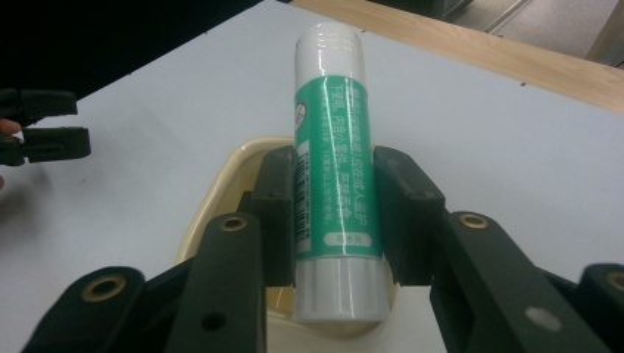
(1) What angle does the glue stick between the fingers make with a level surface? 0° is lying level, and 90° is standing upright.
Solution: 15 degrees.
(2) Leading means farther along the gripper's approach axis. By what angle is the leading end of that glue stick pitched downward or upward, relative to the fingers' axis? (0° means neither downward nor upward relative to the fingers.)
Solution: 50 degrees up.
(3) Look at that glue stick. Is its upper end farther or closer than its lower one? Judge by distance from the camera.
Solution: Farther.
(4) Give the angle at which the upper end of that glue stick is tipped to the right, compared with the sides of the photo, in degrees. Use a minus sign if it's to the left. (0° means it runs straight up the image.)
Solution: -1
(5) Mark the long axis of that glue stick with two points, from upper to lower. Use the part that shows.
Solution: (x=332, y=23) and (x=335, y=321)
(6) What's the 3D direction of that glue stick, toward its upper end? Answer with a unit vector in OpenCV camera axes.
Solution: (0.02, -0.92, 0.39)
